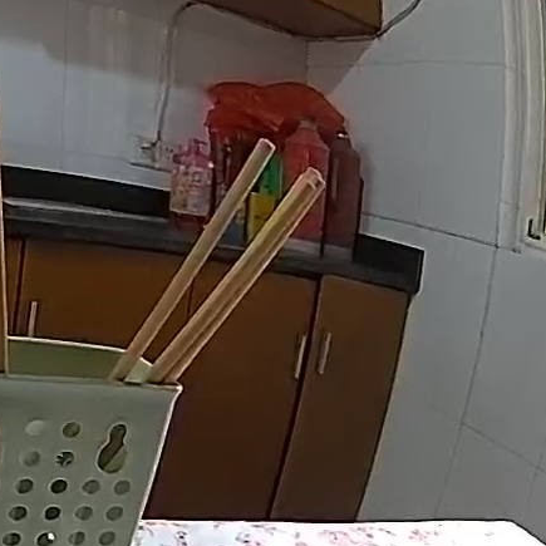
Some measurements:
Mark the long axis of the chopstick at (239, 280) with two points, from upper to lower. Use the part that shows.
(318, 173) and (155, 384)
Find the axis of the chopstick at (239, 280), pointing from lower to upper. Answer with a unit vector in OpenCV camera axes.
x=0.64, y=-0.75, z=-0.13
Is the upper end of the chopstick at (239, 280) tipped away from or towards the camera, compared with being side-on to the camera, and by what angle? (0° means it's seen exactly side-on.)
towards by 10 deg
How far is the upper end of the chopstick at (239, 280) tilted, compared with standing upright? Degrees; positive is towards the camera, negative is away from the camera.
7
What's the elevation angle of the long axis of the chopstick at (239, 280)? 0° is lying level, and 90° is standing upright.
62 deg
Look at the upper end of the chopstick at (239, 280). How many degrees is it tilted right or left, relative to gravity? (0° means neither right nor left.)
right by 28 deg
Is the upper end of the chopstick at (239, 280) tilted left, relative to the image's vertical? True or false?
false
